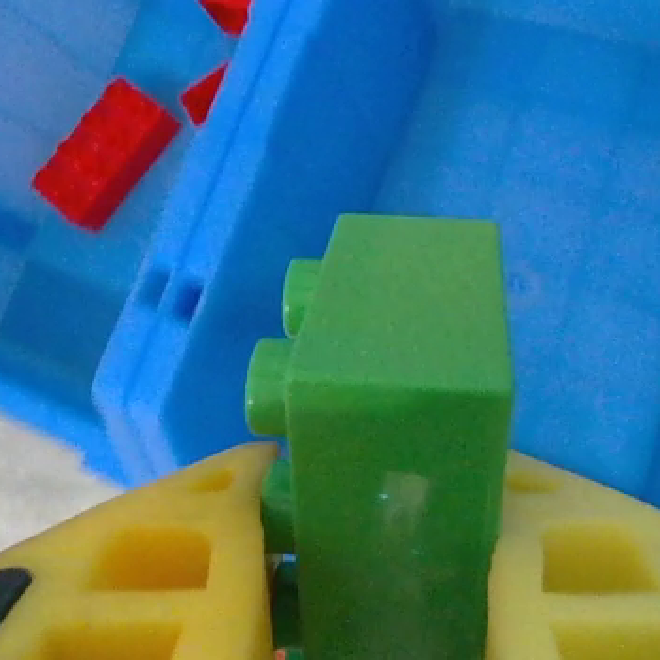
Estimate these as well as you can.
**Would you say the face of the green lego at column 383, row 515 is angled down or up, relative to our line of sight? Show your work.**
Normal (right, down, forward): (-0.14, 0.53, -0.83)
Result: Down.

